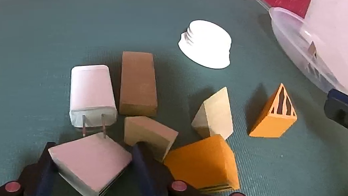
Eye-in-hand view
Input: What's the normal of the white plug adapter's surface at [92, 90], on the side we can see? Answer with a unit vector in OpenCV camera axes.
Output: [0.25, -0.64, -0.73]
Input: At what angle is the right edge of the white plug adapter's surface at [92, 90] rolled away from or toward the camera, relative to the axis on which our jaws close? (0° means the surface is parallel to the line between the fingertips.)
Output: 2° toward the camera.
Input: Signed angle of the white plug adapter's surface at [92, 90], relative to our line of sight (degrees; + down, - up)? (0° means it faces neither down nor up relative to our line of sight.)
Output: -42
